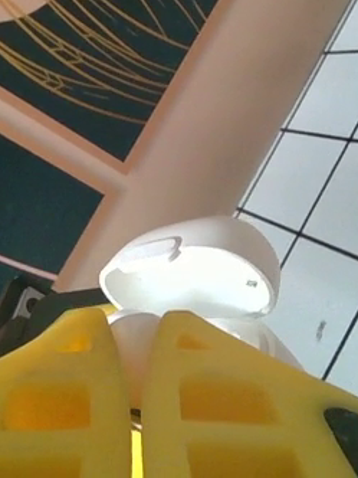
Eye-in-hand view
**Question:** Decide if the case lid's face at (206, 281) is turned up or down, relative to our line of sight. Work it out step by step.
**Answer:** Normal (right, down, forward): (-0.42, 0.69, -0.59)
Result: down

